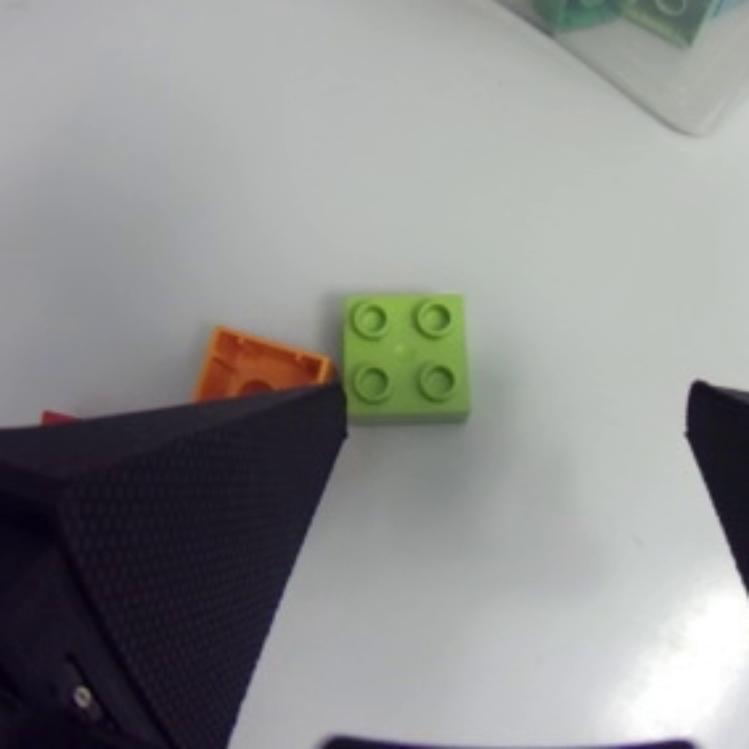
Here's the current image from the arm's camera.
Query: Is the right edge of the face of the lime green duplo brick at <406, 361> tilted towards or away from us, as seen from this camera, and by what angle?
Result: Towards by 1°
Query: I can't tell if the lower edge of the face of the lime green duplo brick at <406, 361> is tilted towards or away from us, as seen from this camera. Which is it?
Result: Towards
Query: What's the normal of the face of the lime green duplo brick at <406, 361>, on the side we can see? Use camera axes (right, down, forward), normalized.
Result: [-0.07, -0.20, -0.98]
